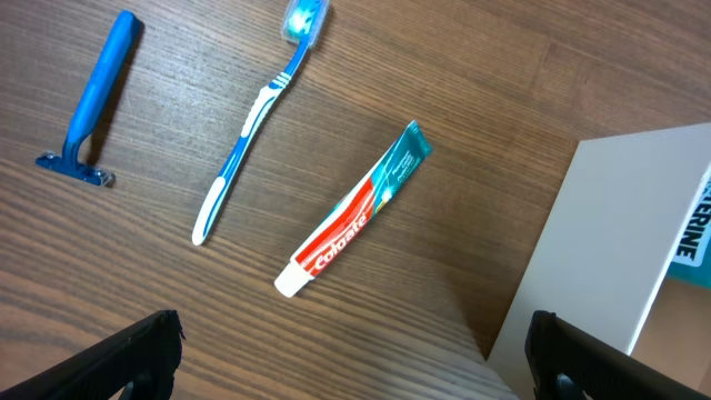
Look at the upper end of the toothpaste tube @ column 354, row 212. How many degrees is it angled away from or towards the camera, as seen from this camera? away by 1°
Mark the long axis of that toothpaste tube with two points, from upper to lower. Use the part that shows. column 427, row 132 and column 281, row 292
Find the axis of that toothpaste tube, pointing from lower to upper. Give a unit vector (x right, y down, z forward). x=0.68, y=-0.74, z=0.04
